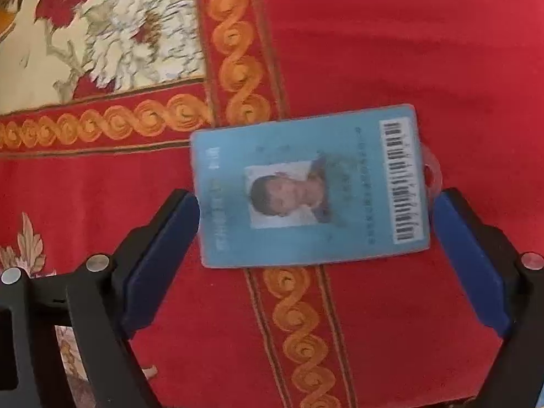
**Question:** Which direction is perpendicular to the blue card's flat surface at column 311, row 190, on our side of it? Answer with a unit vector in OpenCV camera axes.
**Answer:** x=-0.22, y=0.09, z=-0.97

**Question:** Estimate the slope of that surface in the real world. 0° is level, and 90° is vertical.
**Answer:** 1°.

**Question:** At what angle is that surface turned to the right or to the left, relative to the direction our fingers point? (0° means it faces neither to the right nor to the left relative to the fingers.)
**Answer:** Left by 6°.

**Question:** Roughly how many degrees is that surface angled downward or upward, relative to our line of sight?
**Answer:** Down by 3°.

